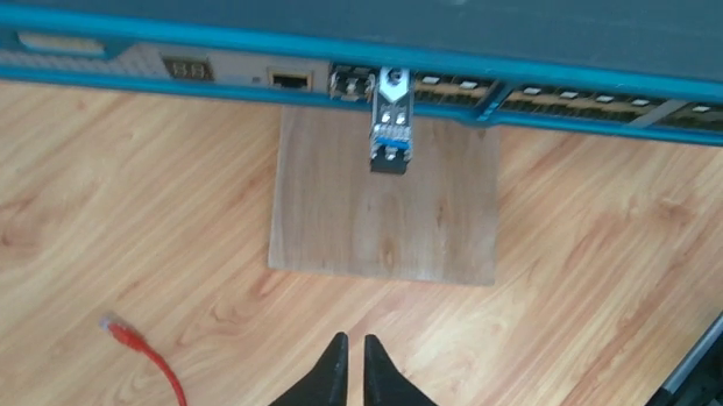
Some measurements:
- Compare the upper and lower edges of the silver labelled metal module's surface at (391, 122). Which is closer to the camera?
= lower
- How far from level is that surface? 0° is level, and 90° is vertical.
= 12 degrees
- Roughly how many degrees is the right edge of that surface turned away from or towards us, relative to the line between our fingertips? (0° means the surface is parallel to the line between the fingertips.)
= 4 degrees towards
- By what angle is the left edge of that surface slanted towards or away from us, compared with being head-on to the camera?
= 0 degrees
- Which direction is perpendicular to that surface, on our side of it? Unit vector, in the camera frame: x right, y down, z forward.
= (-0.06, -0.20, -0.98)
